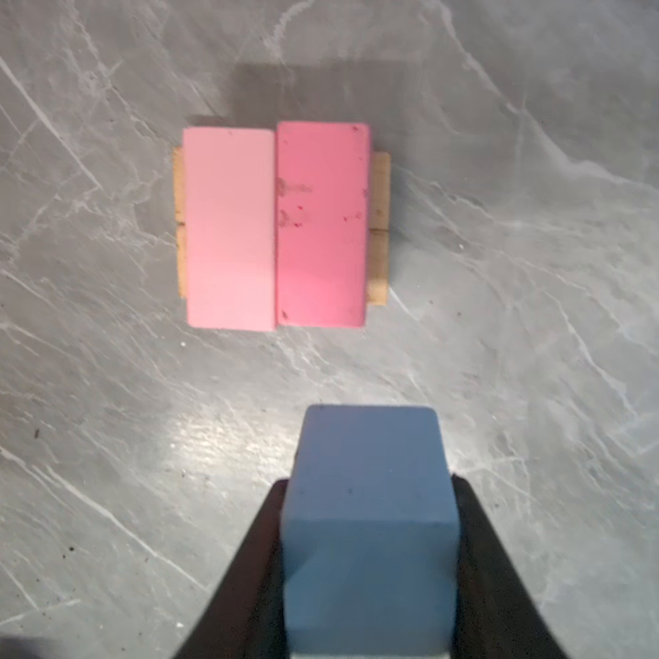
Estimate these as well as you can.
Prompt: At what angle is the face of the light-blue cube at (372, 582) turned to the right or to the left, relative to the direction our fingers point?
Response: 1° left

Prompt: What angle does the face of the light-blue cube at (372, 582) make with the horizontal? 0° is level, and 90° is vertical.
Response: 5°

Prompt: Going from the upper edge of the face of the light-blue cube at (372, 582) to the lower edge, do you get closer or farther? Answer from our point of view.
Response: farther

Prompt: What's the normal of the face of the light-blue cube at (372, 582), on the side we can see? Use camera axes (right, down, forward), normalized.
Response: [-0.09, 0.40, -0.91]

